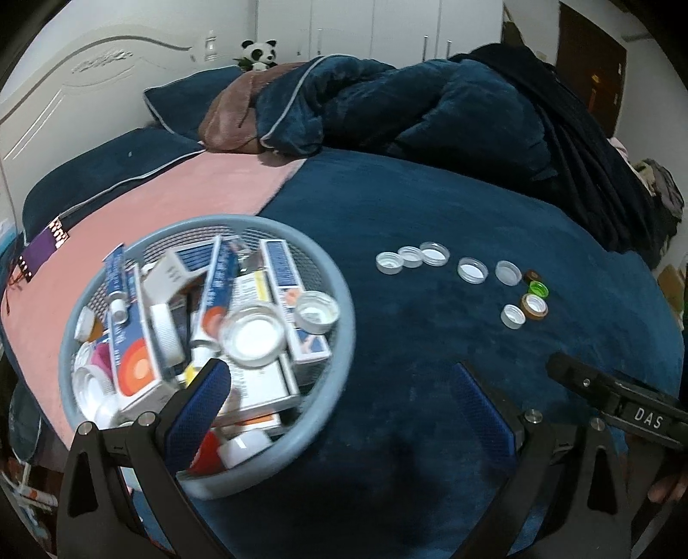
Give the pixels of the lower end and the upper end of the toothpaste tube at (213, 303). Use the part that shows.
(200, 369) and (231, 239)

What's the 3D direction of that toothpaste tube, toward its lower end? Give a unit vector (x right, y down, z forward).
[0.10, 0.74, -0.66]

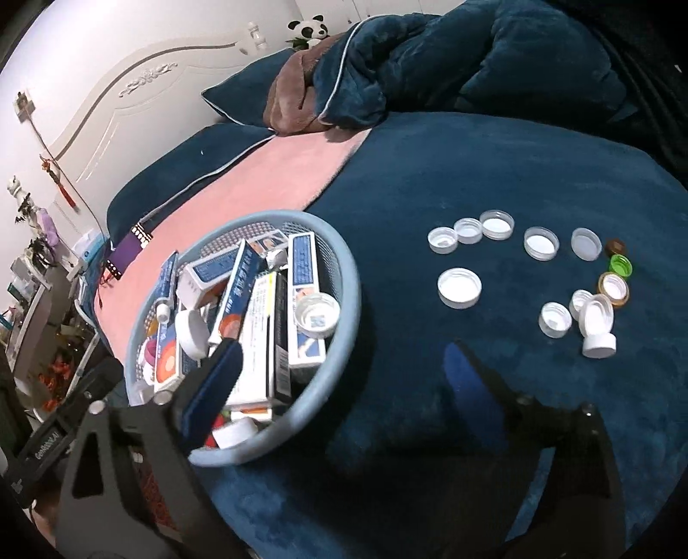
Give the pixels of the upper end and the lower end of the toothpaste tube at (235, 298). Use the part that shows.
(255, 244) and (217, 353)

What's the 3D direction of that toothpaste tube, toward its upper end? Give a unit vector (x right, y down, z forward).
[0.09, -0.81, 0.58]

